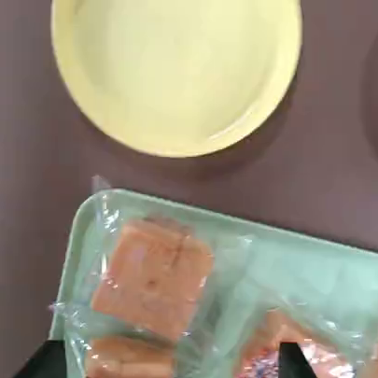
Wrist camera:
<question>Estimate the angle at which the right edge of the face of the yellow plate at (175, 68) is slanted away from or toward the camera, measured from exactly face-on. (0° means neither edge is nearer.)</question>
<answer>0°</answer>
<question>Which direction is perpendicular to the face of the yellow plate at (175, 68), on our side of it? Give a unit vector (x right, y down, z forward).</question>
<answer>[0.04, 0.02, -1.00]</answer>
